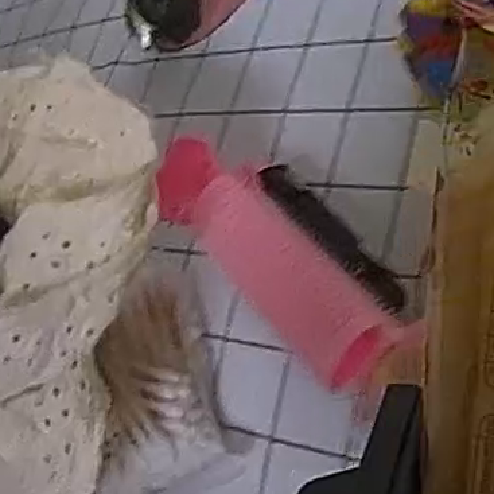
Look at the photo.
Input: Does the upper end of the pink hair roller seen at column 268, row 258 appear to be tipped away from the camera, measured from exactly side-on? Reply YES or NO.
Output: YES
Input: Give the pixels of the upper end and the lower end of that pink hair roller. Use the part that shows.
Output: column 166, row 147 and column 373, row 366
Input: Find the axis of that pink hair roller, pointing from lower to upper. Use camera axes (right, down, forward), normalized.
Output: x=-0.45, y=-0.48, z=0.76
